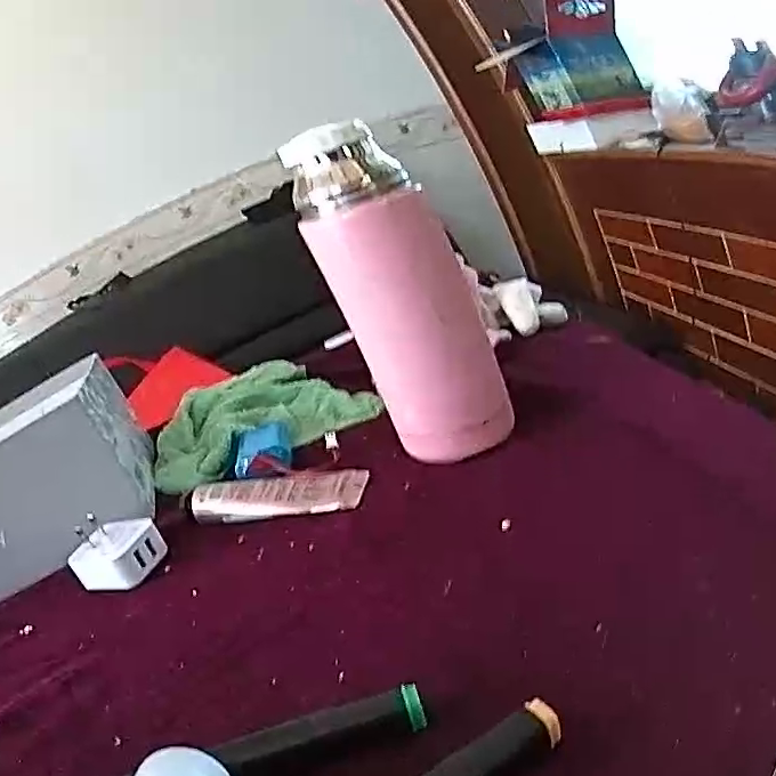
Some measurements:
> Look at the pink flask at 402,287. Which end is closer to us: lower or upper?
Upper.
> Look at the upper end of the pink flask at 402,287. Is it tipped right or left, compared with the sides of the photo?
Left.
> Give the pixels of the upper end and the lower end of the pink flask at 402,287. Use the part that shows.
311,128 and 474,456
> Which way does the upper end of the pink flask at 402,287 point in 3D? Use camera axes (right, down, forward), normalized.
[-0.37, -0.89, -0.27]
